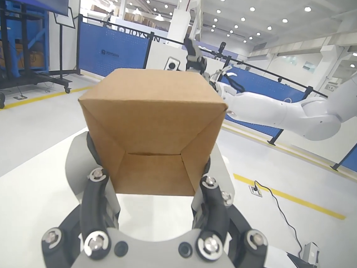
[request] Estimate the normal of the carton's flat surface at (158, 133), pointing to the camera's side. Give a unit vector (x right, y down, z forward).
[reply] [0.08, 0.57, -0.82]
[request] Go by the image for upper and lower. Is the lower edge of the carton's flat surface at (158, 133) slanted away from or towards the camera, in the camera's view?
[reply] away
